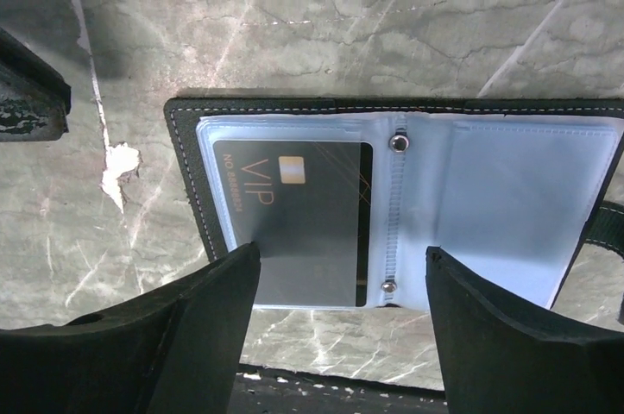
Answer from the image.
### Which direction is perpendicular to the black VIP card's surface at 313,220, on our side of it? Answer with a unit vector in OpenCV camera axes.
(-0.09, 0.58, -0.81)

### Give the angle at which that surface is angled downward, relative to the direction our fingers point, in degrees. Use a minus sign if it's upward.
-15

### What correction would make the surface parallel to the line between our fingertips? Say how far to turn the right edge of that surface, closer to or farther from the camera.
0 deg

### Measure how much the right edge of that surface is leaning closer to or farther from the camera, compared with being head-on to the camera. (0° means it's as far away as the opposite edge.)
6 deg closer to the camera

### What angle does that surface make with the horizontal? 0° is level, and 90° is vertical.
2 deg

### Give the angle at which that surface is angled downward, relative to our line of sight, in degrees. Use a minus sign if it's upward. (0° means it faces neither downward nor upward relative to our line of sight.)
38

